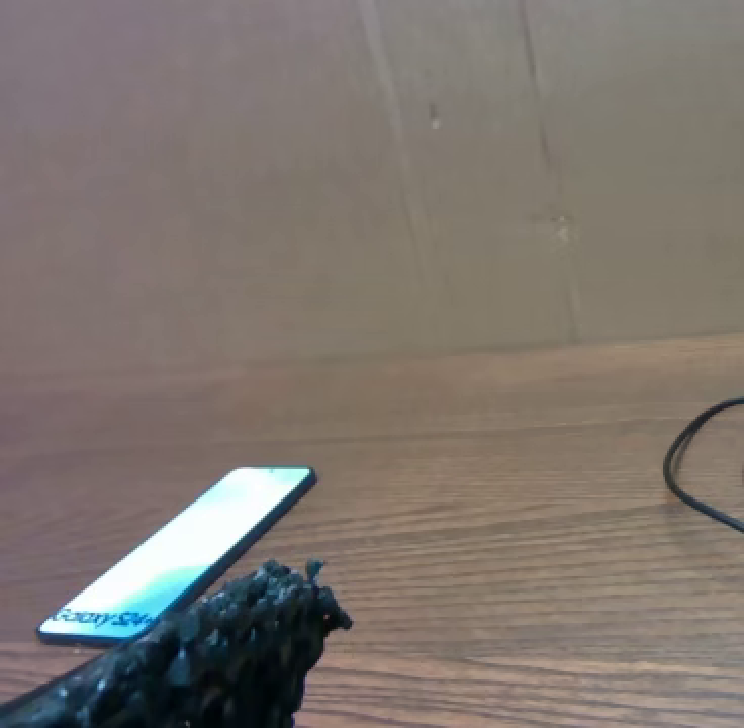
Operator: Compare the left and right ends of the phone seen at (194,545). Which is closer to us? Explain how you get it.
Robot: Ends: left (56,654); right (303,459)
Axis, right to left (right, down, forward): x=-0.58, y=0.44, z=-0.68
Result: left
